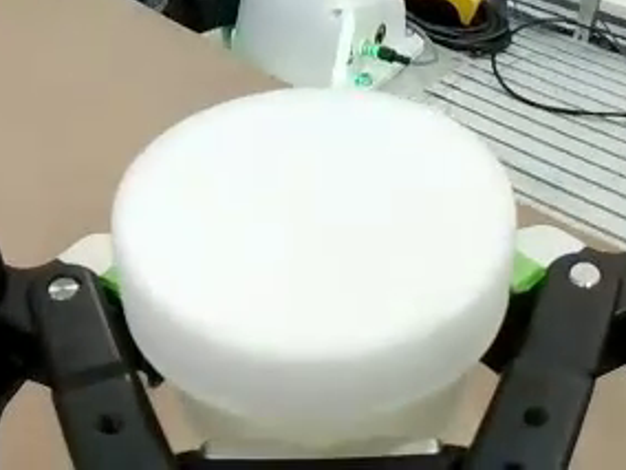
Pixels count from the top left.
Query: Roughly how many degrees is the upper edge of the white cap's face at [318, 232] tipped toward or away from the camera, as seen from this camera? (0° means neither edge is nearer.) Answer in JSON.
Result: {"direction": "away", "degrees": 41}
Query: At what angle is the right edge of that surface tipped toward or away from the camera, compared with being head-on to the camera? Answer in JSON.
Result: {"direction": "toward", "degrees": 3}
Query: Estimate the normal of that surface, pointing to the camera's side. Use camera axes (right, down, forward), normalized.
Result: (-0.04, -0.66, -0.75)
